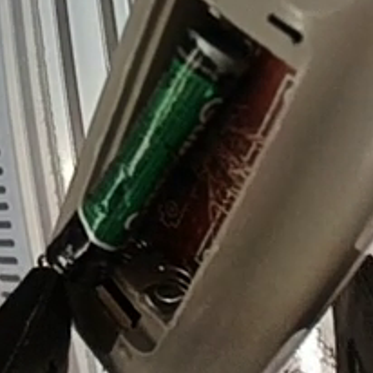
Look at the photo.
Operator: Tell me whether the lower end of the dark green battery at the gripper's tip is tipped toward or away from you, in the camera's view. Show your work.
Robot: Ends: lower 91,241; upper 224,36
Axis, upper to lower (right, down, forward): x=-0.52, y=0.75, z=0.41
Result: Away
